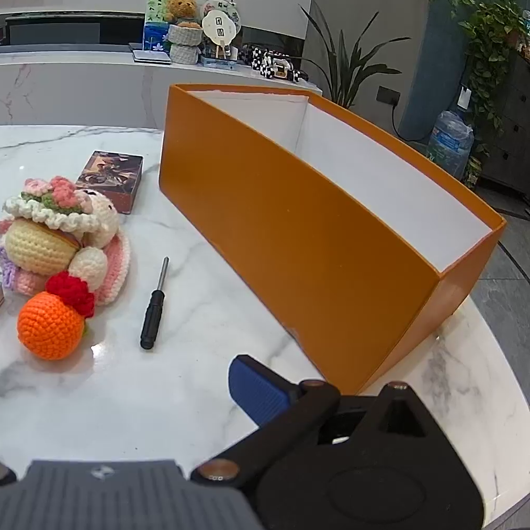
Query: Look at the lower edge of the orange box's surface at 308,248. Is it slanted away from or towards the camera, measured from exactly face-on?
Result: away from the camera
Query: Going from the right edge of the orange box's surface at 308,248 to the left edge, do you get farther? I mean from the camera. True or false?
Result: true
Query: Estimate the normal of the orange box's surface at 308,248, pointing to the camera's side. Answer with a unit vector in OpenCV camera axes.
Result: x=-0.73, y=0.21, z=-0.65
